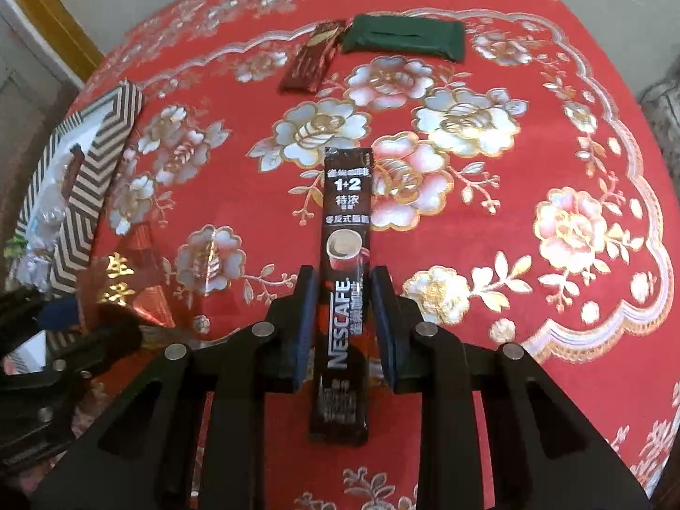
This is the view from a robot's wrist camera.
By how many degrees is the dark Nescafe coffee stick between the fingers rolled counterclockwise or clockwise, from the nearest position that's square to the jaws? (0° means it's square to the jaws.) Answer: Clockwise by 2°.
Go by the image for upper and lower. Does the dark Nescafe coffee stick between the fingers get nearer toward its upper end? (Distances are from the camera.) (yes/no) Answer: No.
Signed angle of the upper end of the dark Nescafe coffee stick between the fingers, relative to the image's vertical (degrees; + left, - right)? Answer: -2
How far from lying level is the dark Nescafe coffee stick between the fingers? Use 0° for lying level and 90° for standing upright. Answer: 1°.
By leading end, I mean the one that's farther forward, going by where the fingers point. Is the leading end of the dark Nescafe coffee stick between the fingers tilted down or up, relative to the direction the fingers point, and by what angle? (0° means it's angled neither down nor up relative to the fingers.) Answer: Up by 51°.
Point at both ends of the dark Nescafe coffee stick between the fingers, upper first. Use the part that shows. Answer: x=348, y=147 and x=338, y=444
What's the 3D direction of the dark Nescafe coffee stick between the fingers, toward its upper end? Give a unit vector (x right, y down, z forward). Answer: x=0.04, y=-0.96, z=0.26
